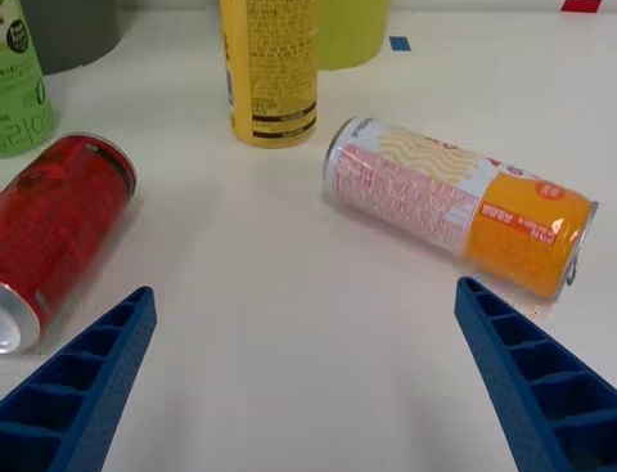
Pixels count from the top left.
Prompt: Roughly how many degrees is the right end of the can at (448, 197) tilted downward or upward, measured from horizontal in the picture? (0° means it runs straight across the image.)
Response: 25 degrees down

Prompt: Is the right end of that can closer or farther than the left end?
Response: closer

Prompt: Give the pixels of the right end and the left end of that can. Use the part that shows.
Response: (583, 259) and (331, 142)

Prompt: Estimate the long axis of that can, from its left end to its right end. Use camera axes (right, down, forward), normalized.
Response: [0.78, 0.46, -0.42]

